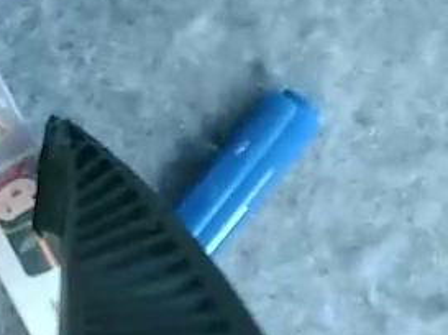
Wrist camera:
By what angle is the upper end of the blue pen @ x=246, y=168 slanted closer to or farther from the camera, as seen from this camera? Farther by 5 degrees
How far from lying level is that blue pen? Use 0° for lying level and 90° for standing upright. 1 degree
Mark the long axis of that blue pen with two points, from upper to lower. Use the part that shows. x=306, y=98 and x=187, y=236
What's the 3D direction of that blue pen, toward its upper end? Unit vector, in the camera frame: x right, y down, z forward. [0.64, -0.76, 0.06]
